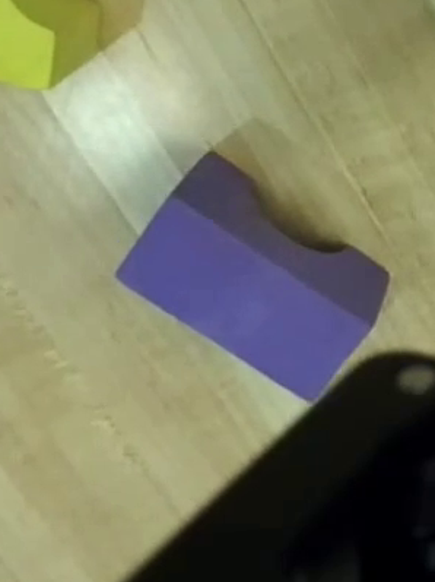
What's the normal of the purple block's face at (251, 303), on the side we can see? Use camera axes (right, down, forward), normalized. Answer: x=-0.25, y=0.43, z=-0.87
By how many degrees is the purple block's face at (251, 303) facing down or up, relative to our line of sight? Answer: Down by 27°.
